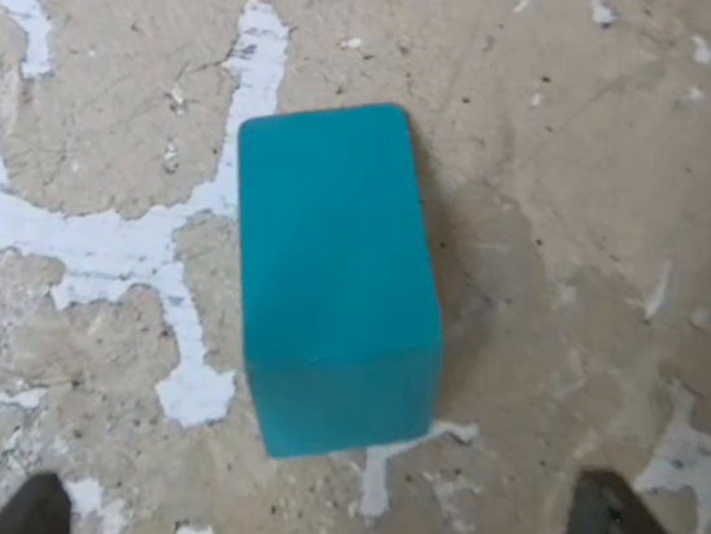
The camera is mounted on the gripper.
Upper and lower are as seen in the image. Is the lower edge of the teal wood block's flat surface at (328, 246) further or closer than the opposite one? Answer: Closer
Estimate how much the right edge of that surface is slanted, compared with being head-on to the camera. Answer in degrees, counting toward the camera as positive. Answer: -1
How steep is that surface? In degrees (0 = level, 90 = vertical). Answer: 46 degrees
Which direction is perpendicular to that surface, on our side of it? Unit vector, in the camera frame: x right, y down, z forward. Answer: (0.03, -0.44, -0.90)
